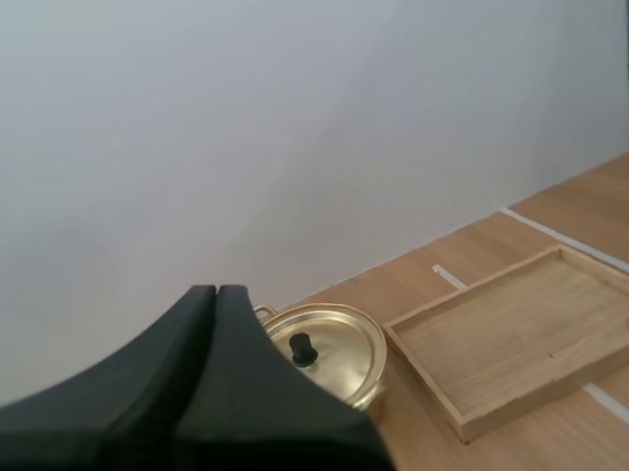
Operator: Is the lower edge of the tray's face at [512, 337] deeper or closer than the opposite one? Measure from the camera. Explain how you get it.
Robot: Normal (right, down, forward): (-0.27, -0.83, -0.49)
Result: closer
